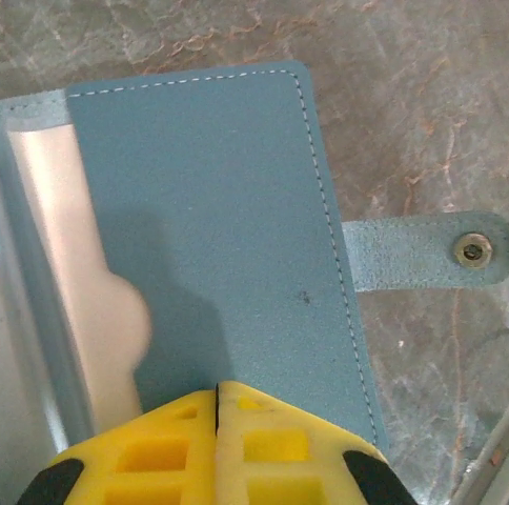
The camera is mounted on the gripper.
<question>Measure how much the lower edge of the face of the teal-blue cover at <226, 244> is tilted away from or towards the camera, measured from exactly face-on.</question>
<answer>2 deg towards</answer>
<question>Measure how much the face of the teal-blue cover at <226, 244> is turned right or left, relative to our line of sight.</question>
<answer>15 deg right</answer>
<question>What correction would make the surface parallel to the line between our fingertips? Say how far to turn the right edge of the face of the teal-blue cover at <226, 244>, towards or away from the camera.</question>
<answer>turn it 15 deg towards the camera</answer>
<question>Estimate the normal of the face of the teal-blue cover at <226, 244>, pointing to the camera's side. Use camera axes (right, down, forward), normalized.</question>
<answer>[0.32, -0.02, -0.95]</answer>
